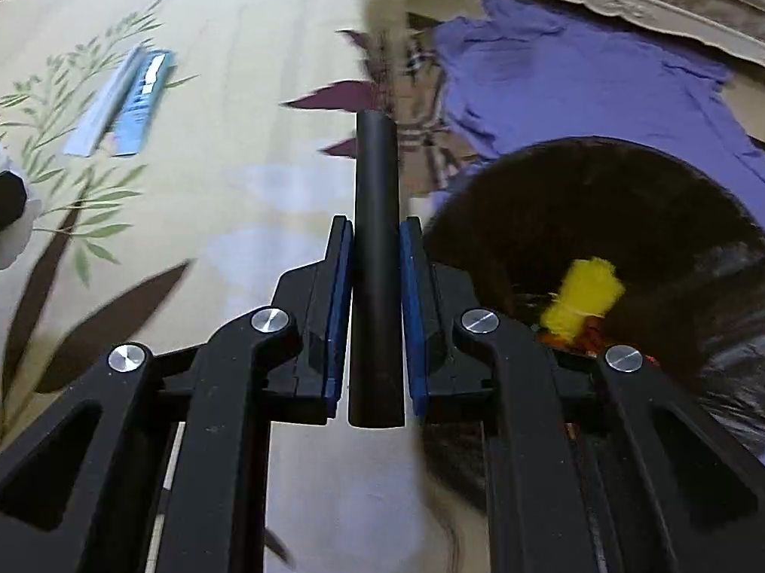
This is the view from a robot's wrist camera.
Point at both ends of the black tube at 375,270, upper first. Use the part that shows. 375,110 and 375,428
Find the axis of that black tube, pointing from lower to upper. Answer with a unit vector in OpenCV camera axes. (-0.01, -0.97, 0.24)
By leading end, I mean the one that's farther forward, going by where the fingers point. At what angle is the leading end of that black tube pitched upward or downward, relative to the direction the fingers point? 41° up
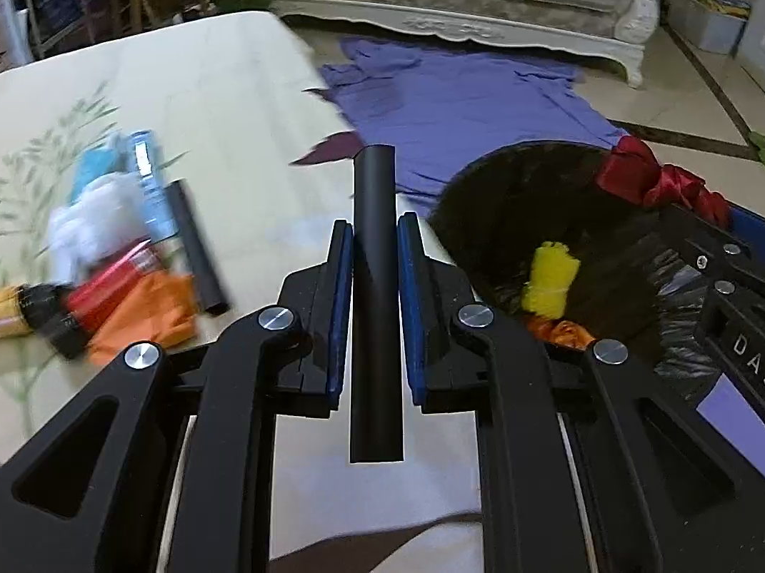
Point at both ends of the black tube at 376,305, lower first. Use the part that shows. 378,462 and 374,145
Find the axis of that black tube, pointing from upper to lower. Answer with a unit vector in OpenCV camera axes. (0.02, 0.92, -0.38)
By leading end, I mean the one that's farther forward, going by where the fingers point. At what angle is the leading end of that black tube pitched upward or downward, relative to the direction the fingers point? 31° up
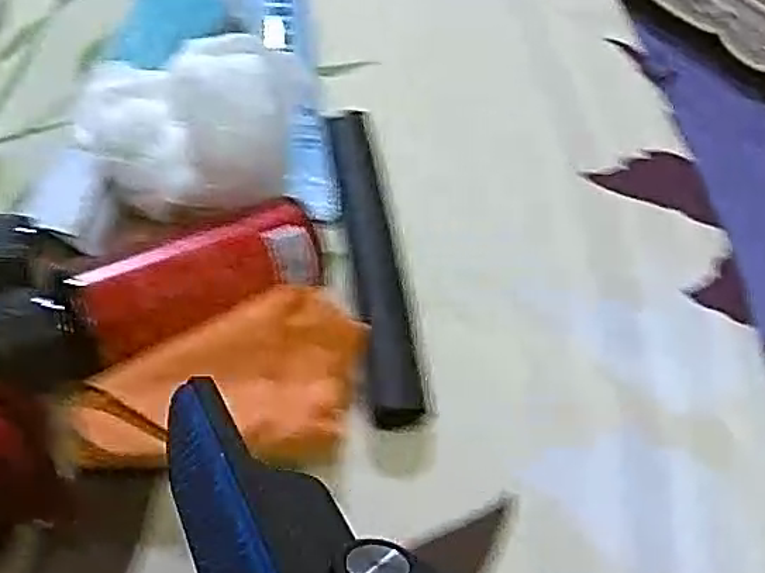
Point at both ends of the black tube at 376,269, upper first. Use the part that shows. 342,111 and 402,427
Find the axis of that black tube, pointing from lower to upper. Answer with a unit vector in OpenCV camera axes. (-0.16, -0.78, 0.61)
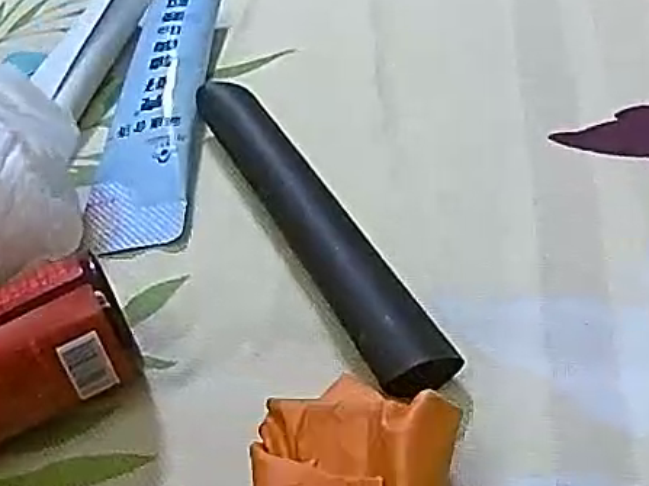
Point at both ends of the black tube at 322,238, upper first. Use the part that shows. 208,82 and 435,393
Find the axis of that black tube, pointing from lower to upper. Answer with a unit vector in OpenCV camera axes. (-0.43, -0.60, 0.68)
